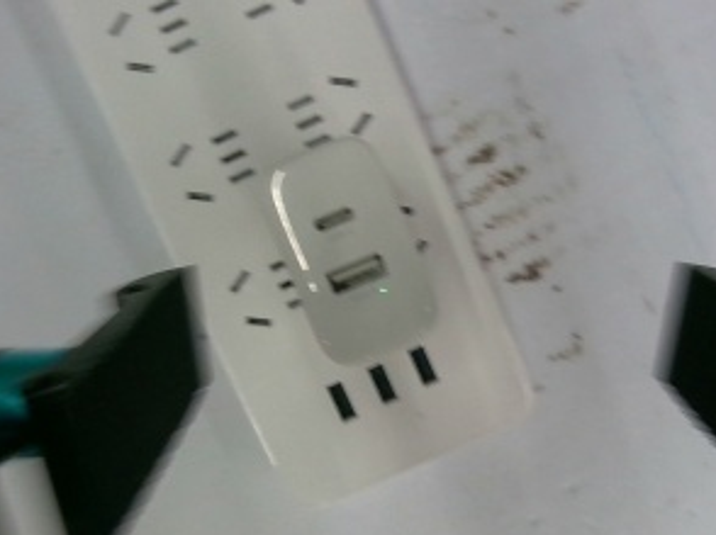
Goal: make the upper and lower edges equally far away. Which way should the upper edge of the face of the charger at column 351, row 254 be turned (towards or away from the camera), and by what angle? turn it away from the camera by 2 degrees
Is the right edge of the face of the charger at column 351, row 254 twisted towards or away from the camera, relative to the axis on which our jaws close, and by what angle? away from the camera by 1 degree
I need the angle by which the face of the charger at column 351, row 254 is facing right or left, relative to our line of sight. left by 1 degree
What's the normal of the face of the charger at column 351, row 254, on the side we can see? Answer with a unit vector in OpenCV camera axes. x=-0.01, y=0.05, z=-1.00
